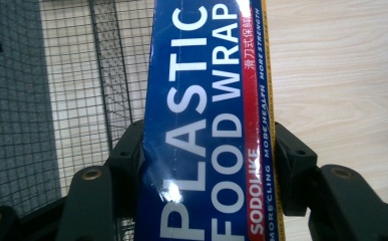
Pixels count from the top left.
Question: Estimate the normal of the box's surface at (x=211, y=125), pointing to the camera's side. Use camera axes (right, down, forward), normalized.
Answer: [-0.06, -0.26, -0.96]

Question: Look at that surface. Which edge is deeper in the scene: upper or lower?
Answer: Upper.

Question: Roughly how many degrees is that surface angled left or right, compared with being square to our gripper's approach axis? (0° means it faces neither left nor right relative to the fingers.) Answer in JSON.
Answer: {"direction": "left", "degrees": 8}

